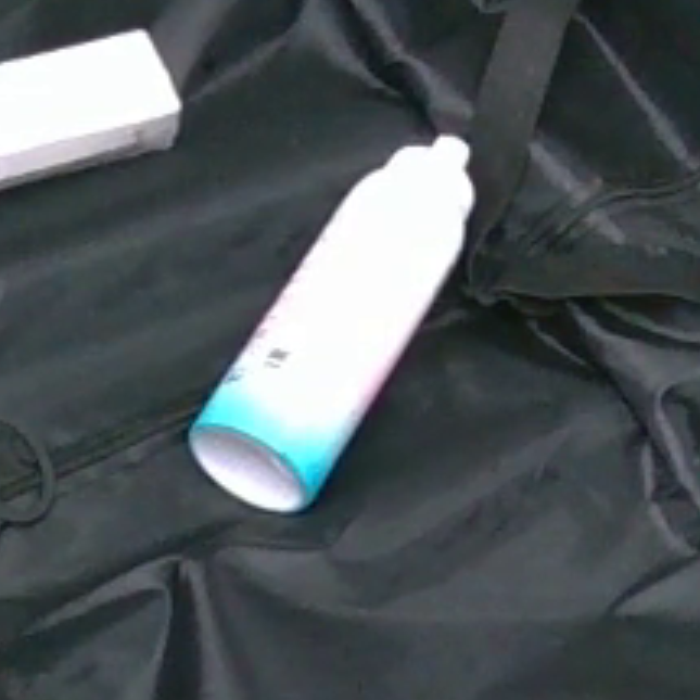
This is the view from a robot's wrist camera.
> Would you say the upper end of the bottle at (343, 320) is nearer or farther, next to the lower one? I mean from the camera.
farther
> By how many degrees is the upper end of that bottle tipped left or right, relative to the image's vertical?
right by 31 deg
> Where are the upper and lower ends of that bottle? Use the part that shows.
(453, 135) and (237, 497)
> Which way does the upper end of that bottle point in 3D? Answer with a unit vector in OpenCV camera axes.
x=0.41, y=-0.69, z=0.59
